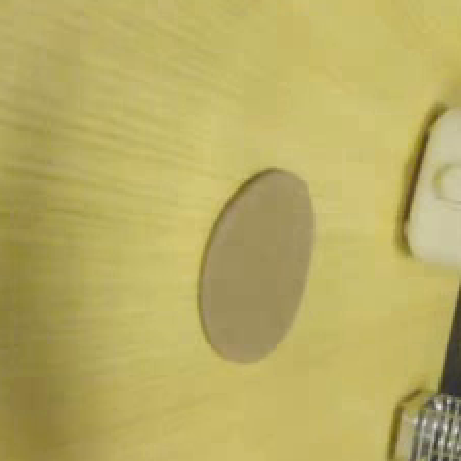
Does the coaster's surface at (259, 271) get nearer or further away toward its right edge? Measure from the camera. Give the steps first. Normal (right, down, forward): [0.76, 0.19, -0.62]
Result: Further away
